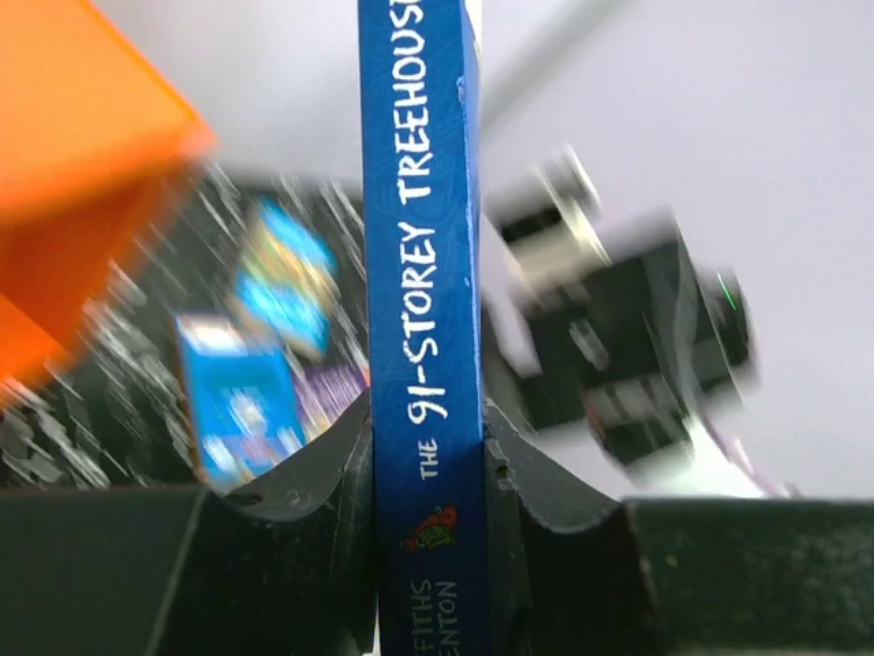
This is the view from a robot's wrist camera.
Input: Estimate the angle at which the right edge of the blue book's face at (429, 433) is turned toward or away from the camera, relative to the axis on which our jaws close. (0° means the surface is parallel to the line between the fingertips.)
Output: 4° toward
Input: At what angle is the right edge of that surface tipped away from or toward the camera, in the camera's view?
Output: 5° toward
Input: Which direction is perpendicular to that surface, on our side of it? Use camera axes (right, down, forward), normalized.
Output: x=-0.07, y=0.00, z=-1.00
